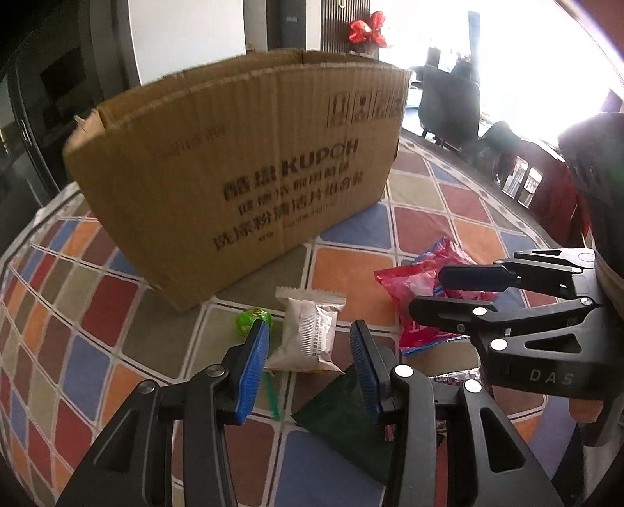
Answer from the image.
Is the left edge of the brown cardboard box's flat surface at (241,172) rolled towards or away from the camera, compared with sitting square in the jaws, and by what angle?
37° towards
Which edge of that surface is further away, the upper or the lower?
lower
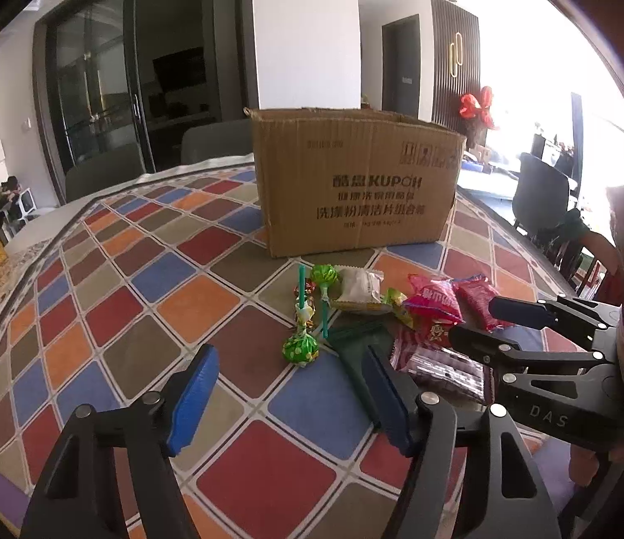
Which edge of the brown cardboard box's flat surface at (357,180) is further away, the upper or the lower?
lower
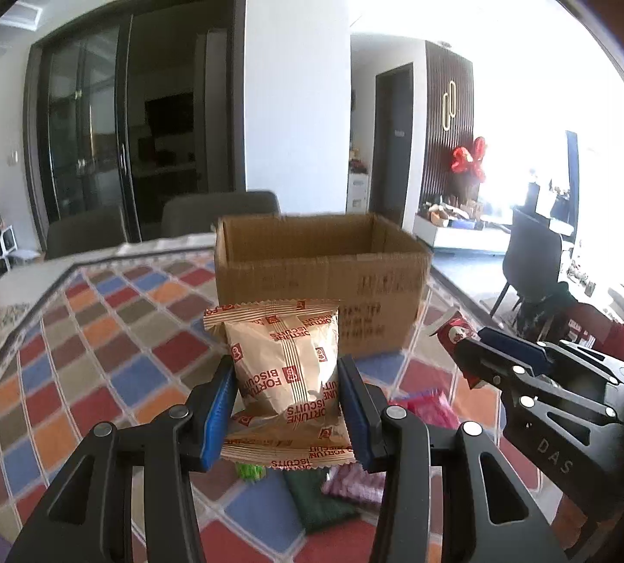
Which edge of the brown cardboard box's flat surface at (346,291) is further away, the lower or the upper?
lower
